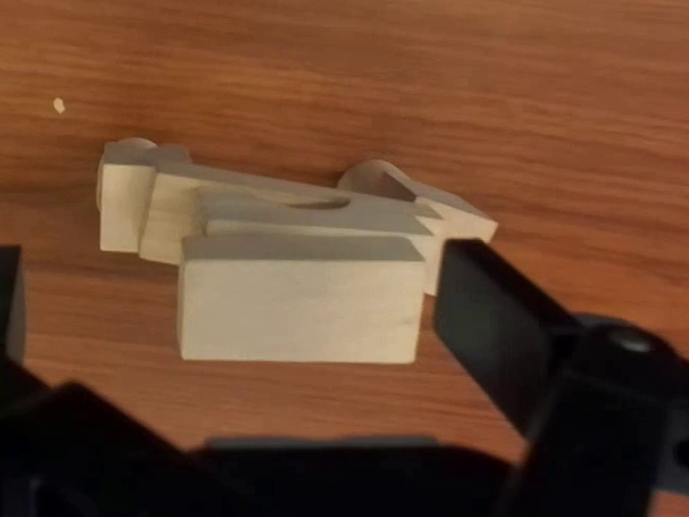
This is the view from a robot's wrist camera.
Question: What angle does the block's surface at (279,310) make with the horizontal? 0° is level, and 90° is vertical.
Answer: 5 degrees

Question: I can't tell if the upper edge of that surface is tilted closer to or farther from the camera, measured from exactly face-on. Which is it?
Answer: closer to the camera

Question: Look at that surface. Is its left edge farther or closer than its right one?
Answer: closer

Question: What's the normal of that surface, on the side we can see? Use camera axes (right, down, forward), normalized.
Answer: [0.30, 0.28, -0.91]

